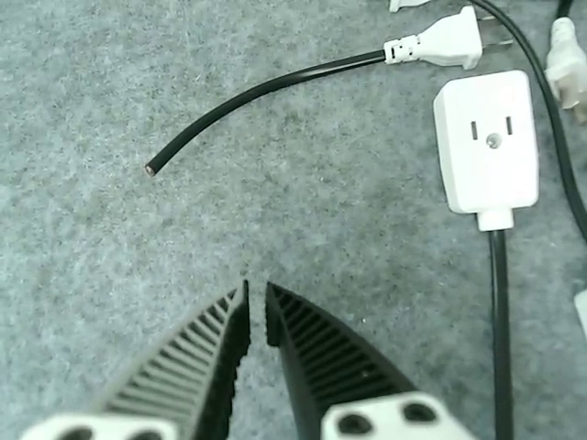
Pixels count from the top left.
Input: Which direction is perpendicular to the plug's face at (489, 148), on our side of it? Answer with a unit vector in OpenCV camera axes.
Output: x=-0.17, y=0.00, z=-0.99
